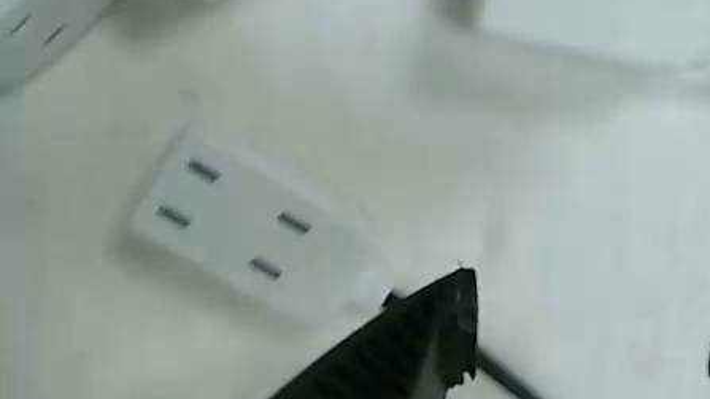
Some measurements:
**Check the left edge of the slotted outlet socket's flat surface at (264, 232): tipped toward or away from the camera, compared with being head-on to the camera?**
Away

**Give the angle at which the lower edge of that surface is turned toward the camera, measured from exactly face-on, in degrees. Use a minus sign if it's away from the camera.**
-3

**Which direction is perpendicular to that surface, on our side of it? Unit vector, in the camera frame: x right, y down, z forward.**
(-0.09, 0.01, -1.00)

